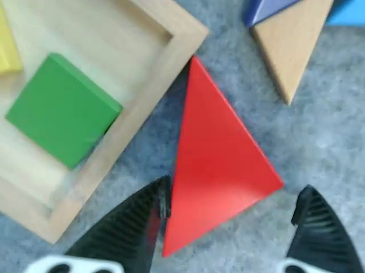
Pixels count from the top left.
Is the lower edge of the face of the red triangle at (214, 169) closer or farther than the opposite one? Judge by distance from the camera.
farther
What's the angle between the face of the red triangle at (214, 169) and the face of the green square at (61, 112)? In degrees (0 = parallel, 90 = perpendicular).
1°
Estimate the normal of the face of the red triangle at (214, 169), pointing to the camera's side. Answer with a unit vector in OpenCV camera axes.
(-0.07, 0.25, -0.97)
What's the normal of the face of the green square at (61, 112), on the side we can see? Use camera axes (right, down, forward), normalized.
(-0.06, 0.27, -0.96)
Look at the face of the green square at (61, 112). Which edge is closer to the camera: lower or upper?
the upper edge
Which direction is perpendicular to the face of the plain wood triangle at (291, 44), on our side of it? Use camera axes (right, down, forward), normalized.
(-0.08, 0.24, -0.97)
